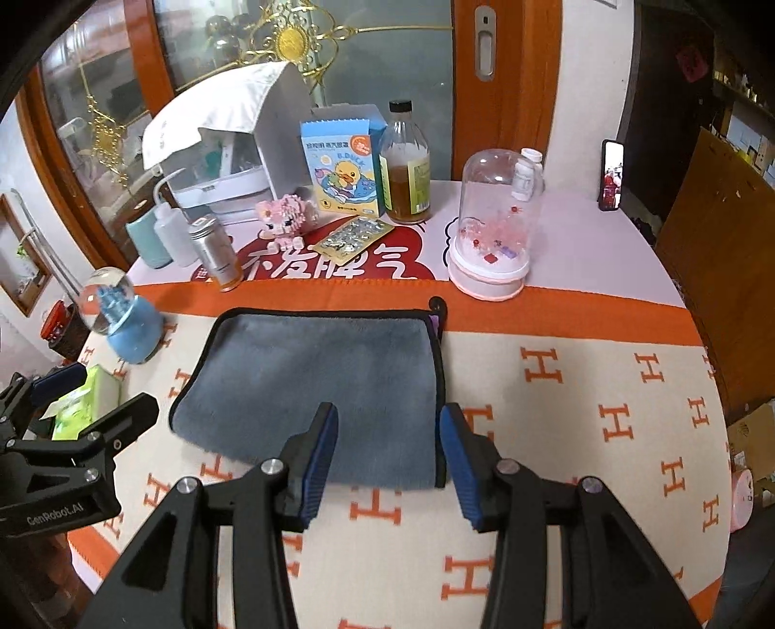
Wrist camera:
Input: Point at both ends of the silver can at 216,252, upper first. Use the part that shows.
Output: 200,217 and 234,288
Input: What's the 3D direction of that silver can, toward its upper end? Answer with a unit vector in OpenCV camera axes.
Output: (-0.10, -0.70, -0.70)
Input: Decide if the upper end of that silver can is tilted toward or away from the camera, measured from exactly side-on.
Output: Toward.
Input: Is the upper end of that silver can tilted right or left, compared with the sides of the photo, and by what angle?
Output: Left by 26 degrees.
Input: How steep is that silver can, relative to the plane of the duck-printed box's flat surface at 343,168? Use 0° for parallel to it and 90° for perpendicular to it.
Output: 5 degrees.
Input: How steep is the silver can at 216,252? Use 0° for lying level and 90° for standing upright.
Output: 83 degrees.
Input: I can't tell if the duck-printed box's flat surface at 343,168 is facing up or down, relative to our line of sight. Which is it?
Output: Down.
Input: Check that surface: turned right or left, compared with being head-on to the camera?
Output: Left.
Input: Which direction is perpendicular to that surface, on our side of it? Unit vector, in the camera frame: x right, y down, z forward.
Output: (-0.36, 0.74, -0.56)
